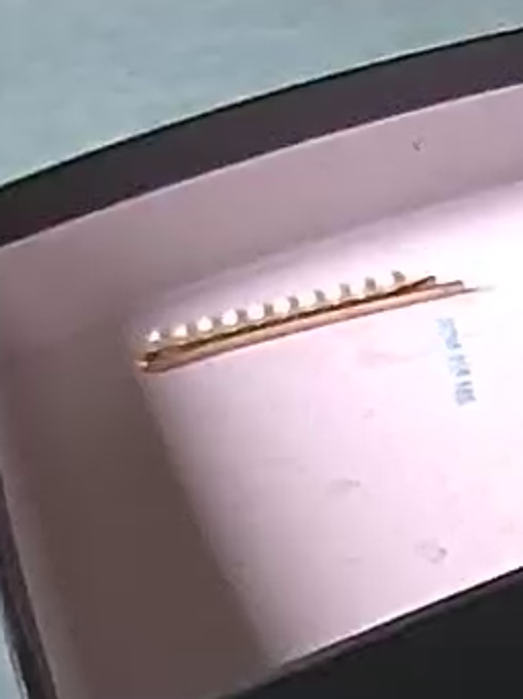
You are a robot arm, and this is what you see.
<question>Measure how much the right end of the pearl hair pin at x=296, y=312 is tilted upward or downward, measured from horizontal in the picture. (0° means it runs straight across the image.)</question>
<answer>14 deg up</answer>
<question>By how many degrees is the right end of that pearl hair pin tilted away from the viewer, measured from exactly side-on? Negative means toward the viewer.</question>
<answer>2</answer>
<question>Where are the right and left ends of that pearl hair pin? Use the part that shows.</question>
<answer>x=459, y=274 and x=135, y=355</answer>
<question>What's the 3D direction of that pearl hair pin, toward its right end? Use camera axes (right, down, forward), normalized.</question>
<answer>x=0.97, y=-0.23, z=0.00</answer>
